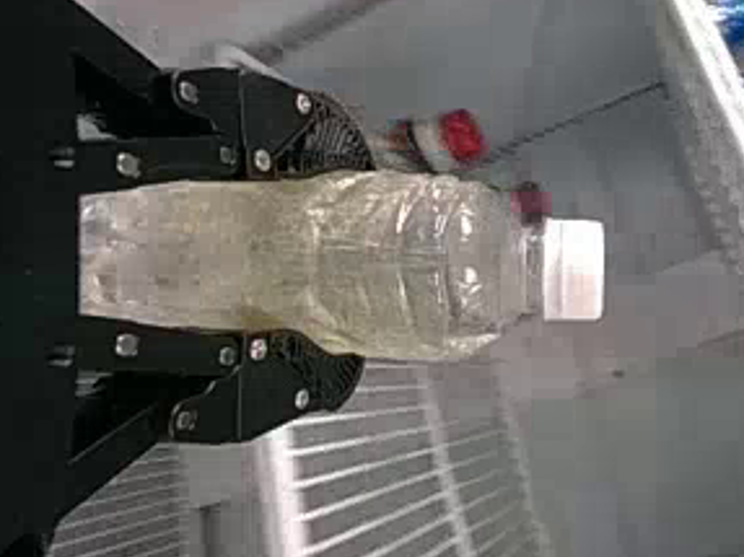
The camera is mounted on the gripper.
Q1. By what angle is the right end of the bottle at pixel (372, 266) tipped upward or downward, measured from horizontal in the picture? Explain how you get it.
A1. Ends: right (601, 276); left (77, 252)
Result: Down by 3 degrees

